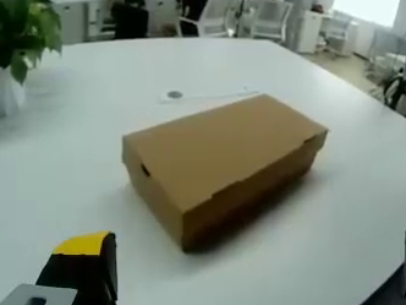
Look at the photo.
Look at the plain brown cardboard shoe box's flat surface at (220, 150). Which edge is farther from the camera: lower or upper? upper
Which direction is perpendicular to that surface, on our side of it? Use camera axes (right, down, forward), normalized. (0.07, -0.78, -0.62)
